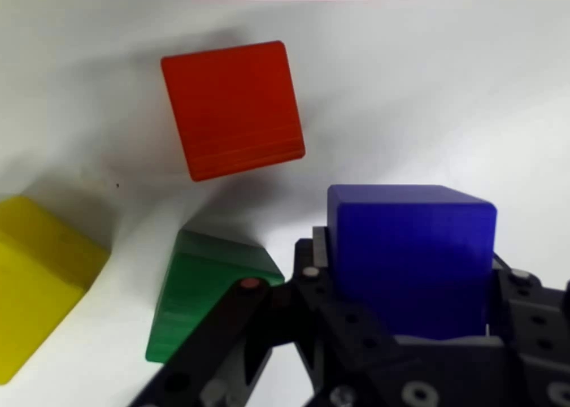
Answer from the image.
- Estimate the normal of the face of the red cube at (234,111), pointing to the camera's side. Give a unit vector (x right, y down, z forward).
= [0.23, 0.17, -0.96]
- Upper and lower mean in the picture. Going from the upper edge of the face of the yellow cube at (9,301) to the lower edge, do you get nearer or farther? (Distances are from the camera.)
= farther
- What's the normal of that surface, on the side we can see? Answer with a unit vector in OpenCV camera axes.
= [0.23, 0.17, -0.96]
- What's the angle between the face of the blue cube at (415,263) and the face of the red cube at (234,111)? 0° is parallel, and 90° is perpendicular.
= 14°
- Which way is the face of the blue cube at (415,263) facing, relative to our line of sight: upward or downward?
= downward
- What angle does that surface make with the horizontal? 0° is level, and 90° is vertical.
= 14°
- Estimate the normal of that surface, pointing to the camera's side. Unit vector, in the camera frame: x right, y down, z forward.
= [-0.01, 0.17, -0.99]
